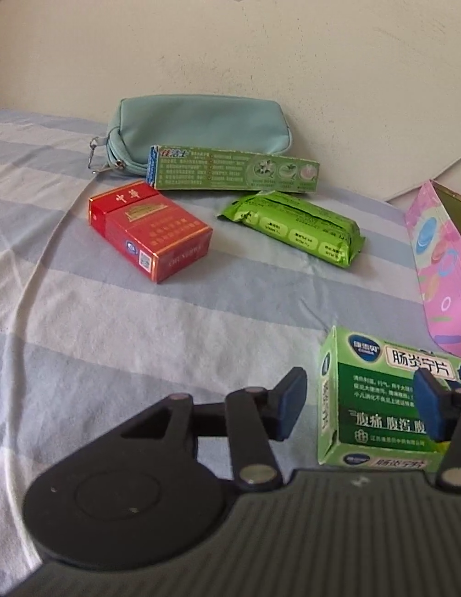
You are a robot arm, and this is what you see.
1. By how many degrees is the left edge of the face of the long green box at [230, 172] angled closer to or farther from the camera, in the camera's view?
28° closer
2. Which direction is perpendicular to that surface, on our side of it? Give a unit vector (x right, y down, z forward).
x=0.49, y=0.31, z=-0.81
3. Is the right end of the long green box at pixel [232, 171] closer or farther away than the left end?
Farther away
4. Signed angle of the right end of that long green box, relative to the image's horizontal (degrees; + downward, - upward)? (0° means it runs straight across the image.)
3
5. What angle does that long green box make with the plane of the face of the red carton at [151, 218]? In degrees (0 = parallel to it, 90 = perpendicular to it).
2°
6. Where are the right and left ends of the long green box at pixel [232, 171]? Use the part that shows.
[318, 178] and [146, 169]
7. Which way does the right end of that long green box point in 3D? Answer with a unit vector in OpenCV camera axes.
x=0.87, y=-0.16, z=0.47
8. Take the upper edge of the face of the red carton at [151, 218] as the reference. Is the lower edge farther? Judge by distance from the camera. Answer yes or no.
No
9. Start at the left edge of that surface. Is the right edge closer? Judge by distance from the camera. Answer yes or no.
No
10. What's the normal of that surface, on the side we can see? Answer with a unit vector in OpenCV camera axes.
x=0.20, y=-0.71, z=-0.68
